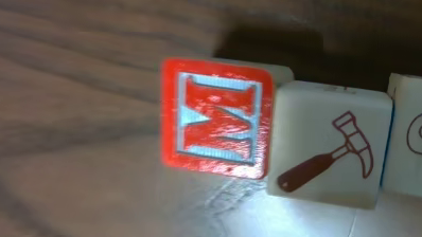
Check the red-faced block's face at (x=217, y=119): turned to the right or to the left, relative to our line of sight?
left
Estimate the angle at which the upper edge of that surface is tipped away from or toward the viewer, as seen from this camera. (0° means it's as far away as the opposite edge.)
toward by 11°
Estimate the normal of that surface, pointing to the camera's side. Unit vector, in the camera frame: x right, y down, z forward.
x=-0.38, y=0.17, z=-0.91
